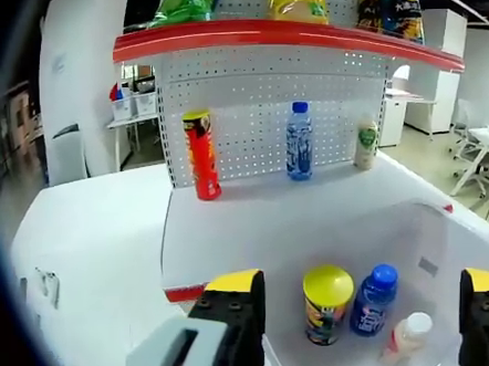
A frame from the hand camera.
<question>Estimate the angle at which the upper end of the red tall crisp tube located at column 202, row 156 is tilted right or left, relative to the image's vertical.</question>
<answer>8° left.</answer>
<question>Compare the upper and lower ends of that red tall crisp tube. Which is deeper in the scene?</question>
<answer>Lower.</answer>
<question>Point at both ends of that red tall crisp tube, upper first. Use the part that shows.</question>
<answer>column 197, row 111 and column 210, row 200</answer>
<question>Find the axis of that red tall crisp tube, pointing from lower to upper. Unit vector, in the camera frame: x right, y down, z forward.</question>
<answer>(-0.11, -0.87, -0.47)</answer>
